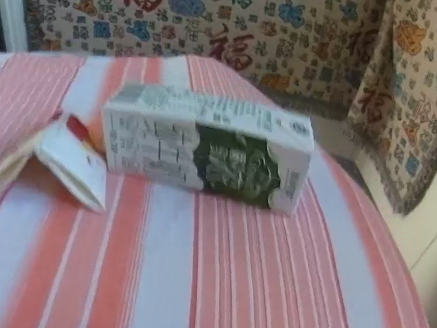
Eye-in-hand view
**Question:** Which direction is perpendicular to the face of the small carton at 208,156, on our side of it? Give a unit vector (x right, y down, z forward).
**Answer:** (-0.16, 0.52, -0.84)

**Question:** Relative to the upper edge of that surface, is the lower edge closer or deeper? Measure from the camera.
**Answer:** Deeper

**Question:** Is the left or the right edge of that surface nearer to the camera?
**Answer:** The right edge

